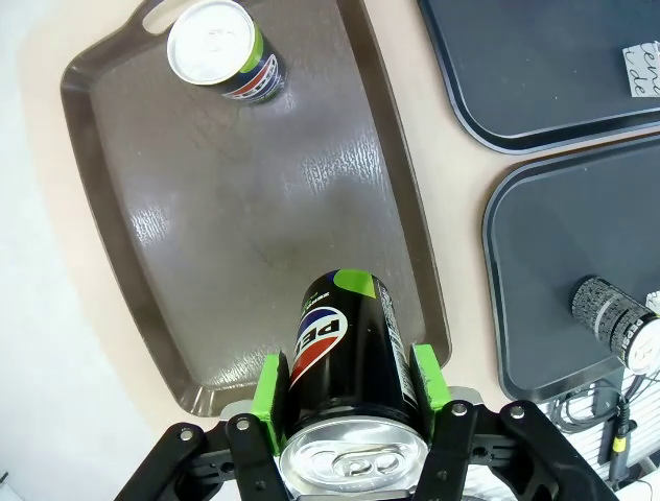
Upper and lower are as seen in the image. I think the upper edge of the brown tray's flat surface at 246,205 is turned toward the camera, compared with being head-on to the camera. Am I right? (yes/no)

yes

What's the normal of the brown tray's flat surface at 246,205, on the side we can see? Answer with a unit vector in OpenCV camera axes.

x=-0.05, y=0.28, z=-0.96

